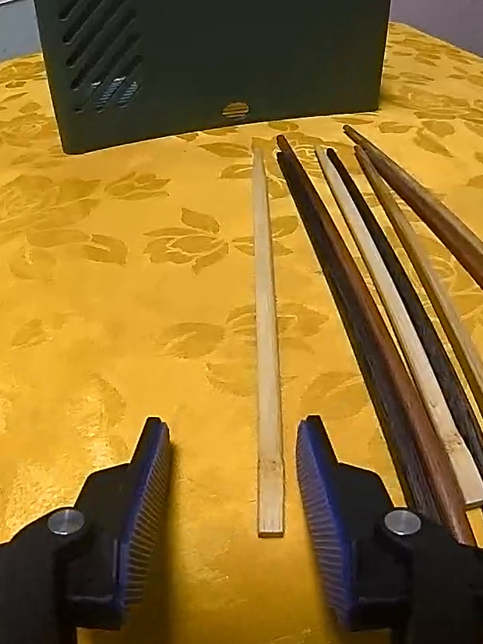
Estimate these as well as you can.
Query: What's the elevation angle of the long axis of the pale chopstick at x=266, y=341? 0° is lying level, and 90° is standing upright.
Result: 0°
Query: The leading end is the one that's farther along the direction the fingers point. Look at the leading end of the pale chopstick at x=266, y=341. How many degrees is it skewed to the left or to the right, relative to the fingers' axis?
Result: To the right by 2°
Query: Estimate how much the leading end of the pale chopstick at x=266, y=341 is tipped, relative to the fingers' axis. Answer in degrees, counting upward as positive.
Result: 31
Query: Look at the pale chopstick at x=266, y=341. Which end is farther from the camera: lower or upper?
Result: The upper end
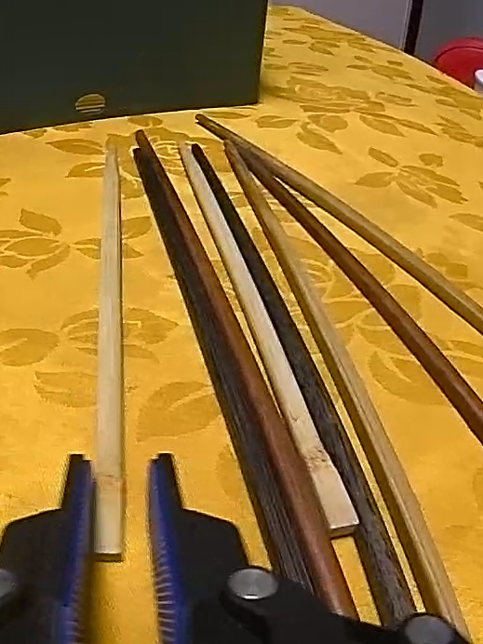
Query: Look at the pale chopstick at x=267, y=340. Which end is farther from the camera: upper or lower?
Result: The upper end
